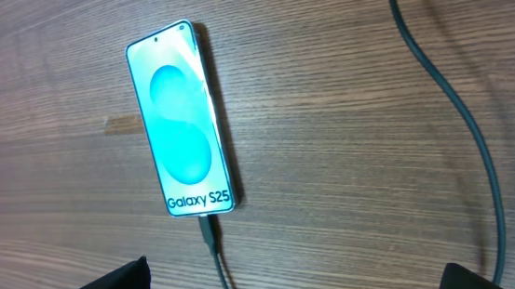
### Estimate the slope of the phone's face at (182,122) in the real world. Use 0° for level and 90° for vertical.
0 degrees

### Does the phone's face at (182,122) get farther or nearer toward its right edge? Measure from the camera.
Nearer

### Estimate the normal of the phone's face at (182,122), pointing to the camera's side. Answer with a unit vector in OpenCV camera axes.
x=-0.45, y=0.11, z=-0.89

